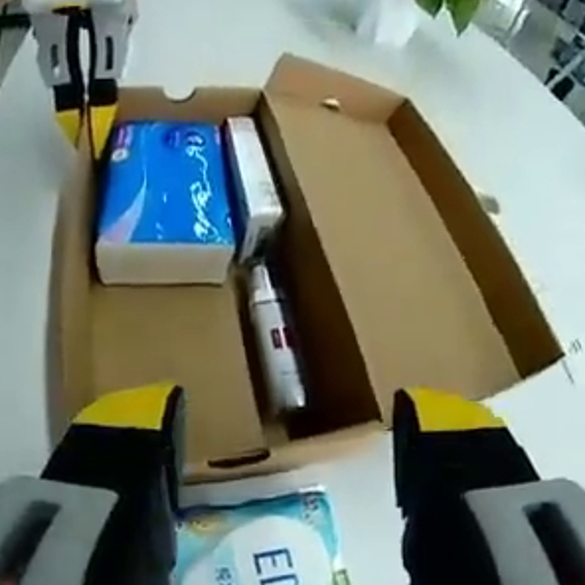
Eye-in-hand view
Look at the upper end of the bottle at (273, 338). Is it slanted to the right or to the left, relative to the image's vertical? Left.
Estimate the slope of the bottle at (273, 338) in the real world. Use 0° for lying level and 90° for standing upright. 1 degree.
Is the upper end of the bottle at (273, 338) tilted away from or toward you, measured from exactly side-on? Away.
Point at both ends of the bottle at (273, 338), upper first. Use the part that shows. (256, 264) and (291, 411)
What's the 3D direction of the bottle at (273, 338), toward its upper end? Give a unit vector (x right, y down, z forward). (-0.23, -0.85, 0.48)
